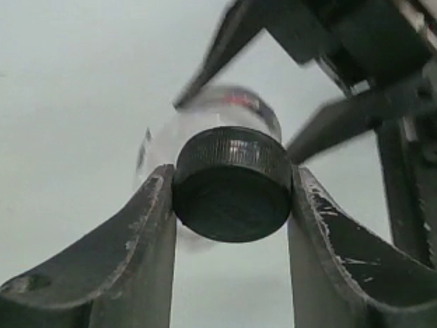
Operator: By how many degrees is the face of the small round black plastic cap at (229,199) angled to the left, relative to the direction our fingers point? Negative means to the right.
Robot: 4
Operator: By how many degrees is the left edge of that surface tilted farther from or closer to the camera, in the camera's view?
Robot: 7 degrees farther
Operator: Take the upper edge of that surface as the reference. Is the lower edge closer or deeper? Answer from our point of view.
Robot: Deeper
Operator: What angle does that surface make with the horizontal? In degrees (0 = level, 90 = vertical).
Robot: 73 degrees
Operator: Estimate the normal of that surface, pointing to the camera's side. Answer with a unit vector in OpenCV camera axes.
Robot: (-0.10, 0.67, -0.74)
